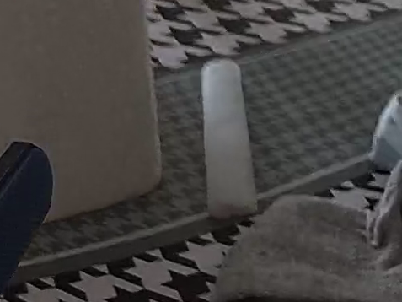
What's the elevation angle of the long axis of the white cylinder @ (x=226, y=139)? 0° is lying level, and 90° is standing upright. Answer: 0 degrees.
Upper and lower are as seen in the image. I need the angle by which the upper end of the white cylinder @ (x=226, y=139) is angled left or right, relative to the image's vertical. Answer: Left by 5 degrees.
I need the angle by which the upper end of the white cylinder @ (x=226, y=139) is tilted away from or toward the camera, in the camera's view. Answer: Away by 46 degrees.
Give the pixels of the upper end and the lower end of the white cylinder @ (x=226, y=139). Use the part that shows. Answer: (x=219, y=59) and (x=234, y=220)
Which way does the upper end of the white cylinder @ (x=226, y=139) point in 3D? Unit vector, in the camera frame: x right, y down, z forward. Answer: x=-0.02, y=-0.72, z=0.69
